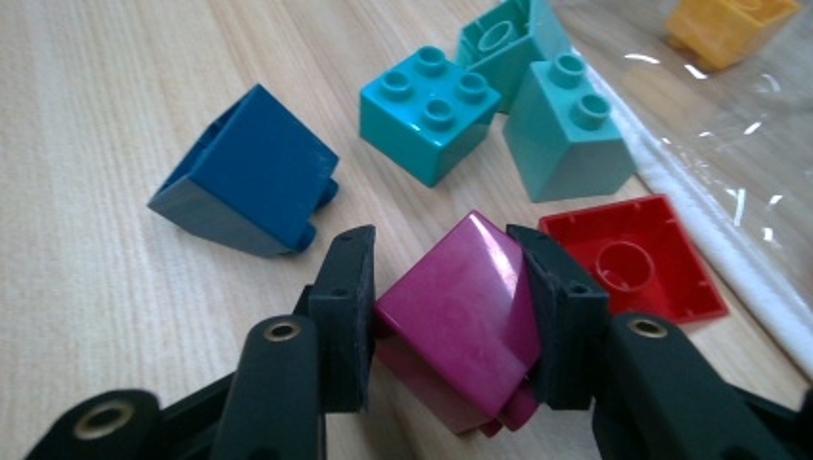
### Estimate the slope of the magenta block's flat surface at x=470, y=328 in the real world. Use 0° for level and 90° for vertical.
4 degrees

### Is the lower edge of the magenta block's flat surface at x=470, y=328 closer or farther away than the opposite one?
Closer

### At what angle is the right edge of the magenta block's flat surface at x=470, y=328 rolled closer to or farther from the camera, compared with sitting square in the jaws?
Farther from the camera by 1 degree

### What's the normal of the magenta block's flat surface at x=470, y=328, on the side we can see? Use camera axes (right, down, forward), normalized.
x=0.03, y=-0.51, z=-0.86

